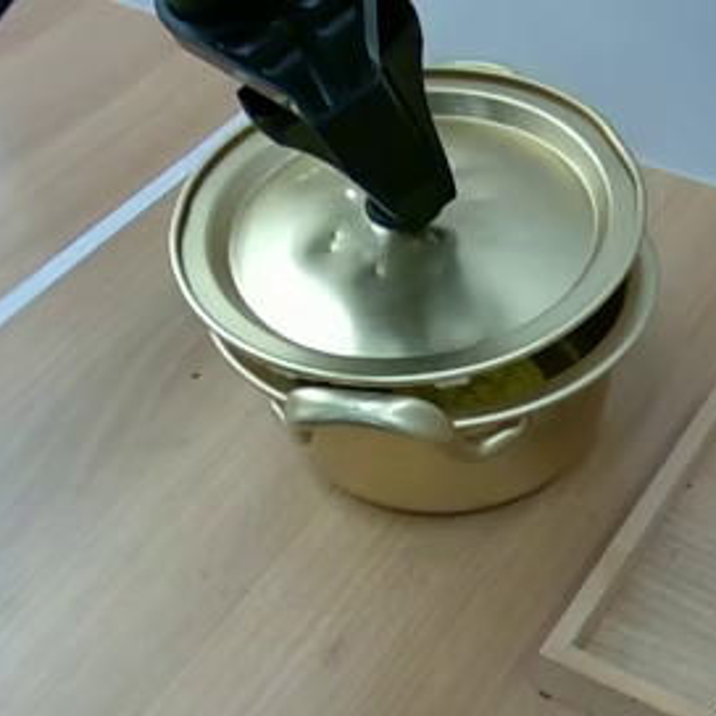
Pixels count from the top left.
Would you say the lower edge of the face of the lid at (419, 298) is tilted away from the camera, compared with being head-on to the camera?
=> No
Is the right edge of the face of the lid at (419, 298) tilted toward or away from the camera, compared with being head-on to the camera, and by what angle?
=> Toward the camera by 7°
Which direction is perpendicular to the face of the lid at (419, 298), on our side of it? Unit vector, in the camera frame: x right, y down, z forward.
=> x=-0.14, y=-0.70, z=-0.70
